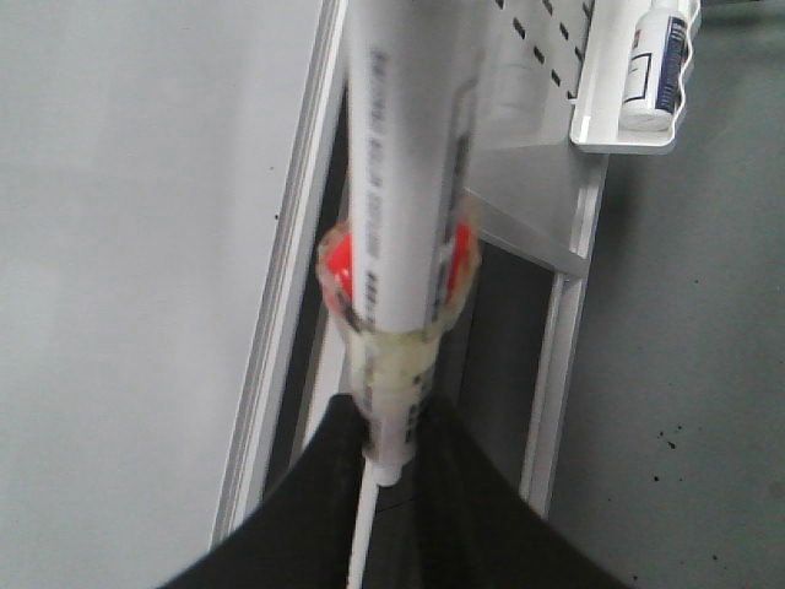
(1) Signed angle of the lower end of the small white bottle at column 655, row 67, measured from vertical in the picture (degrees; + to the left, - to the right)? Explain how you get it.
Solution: Ends: lower column 645, row 130; upper column 666, row 0
Result: 9
